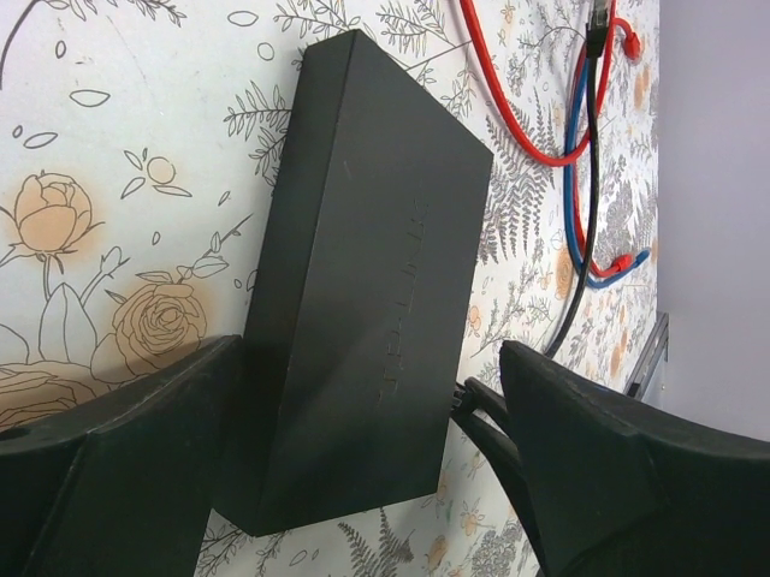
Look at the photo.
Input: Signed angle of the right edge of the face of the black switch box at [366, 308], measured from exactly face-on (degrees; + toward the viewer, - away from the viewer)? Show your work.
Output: Normal (right, down, forward): x=0.76, y=0.08, z=-0.64
Result: -48
